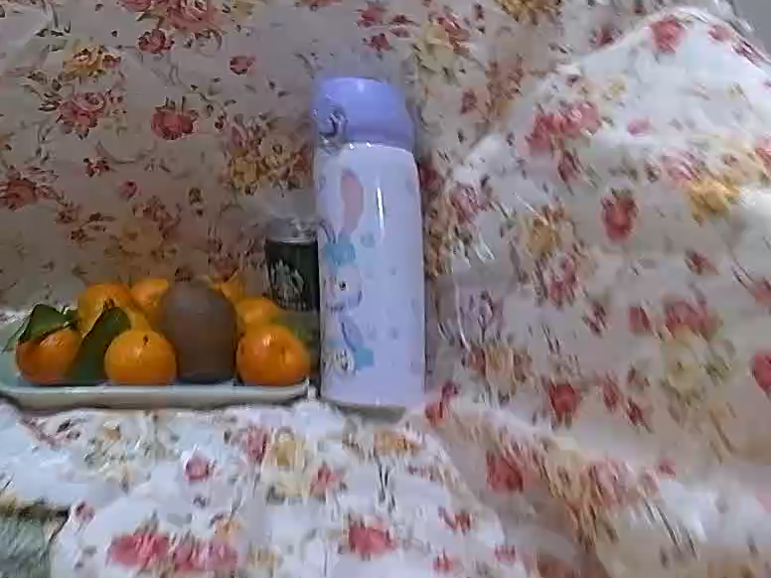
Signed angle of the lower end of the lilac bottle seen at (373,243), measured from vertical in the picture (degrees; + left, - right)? 0
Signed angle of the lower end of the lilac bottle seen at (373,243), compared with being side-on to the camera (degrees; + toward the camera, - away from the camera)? 6
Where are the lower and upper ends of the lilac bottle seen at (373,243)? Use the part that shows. (366,411) and (368,77)
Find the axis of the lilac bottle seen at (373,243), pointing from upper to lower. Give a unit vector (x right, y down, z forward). (-0.07, 1.00, -0.04)
